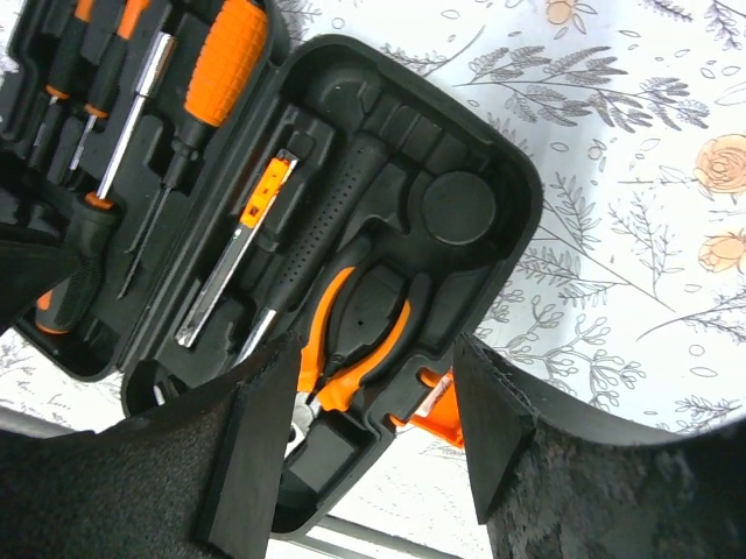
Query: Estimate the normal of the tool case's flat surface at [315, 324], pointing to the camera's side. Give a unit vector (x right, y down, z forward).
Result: (-0.25, 0.13, -0.96)
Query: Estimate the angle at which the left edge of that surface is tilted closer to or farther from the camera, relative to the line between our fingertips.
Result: 13 deg farther
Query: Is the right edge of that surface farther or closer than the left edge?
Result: Closer
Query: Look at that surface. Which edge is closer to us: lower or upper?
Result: Upper
